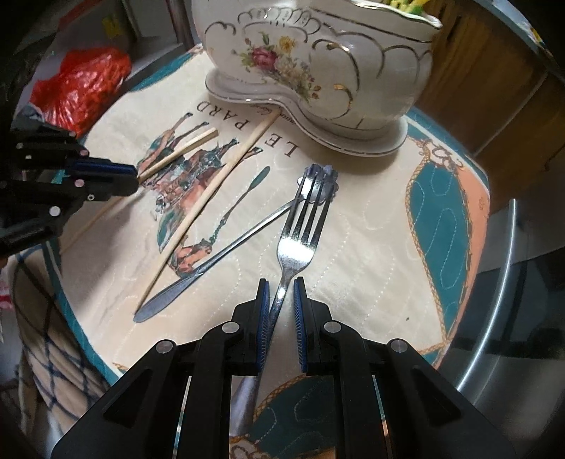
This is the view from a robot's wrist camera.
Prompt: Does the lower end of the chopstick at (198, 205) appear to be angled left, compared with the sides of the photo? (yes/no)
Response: yes

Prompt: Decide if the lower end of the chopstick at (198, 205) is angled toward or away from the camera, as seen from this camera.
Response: toward

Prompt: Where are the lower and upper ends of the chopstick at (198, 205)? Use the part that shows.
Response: (133, 311) and (280, 110)

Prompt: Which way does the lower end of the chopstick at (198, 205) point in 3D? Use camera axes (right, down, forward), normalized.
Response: (-0.52, 0.81, -0.26)

